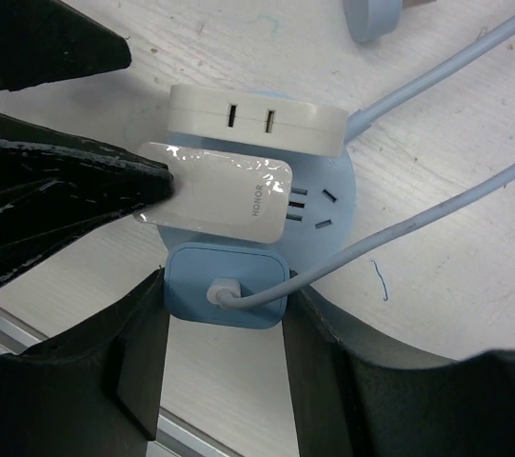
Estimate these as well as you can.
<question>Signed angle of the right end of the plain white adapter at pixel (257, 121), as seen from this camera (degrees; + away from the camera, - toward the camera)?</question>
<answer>-7</answer>
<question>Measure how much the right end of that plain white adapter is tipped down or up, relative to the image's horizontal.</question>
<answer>Down by 10 deg.</answer>
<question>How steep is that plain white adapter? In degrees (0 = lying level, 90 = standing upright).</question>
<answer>0 deg.</answer>
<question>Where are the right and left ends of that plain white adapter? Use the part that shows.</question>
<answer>(345, 136) and (169, 105)</answer>
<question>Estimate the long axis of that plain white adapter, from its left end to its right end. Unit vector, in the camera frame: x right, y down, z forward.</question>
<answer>x=0.98, y=0.21, z=-0.06</answer>
